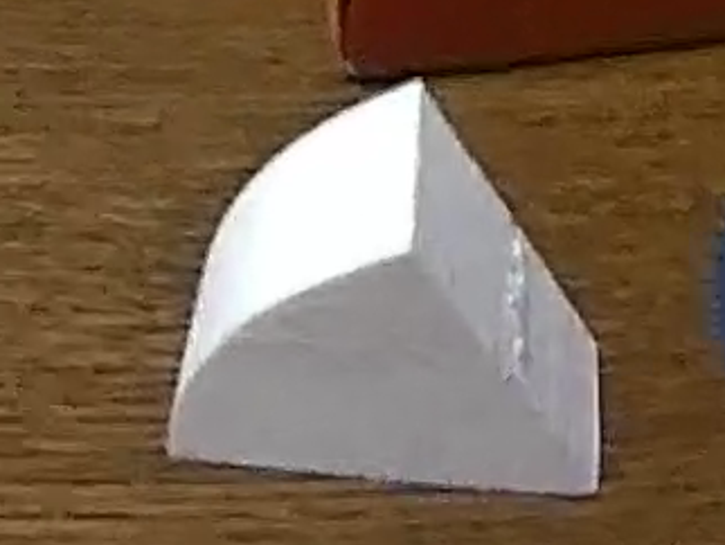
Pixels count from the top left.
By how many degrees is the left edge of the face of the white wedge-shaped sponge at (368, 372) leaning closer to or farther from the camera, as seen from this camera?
Farther by 6 deg.
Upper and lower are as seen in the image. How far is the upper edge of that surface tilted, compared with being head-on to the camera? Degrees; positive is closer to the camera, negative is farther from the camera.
53
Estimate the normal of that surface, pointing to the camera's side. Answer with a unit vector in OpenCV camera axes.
x=-0.07, y=0.76, z=-0.65
